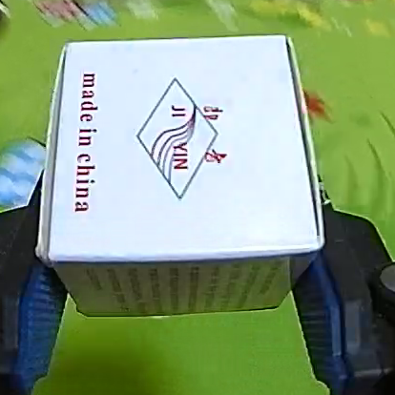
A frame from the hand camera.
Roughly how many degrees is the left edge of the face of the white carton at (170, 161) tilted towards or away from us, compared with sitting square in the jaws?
Away from us by 3 deg
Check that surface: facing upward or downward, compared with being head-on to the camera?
Upward
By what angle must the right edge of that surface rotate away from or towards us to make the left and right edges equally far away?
Turn it away from us by 2 deg
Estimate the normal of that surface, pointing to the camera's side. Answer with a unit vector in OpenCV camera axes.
x=0.00, y=-0.35, z=-0.94
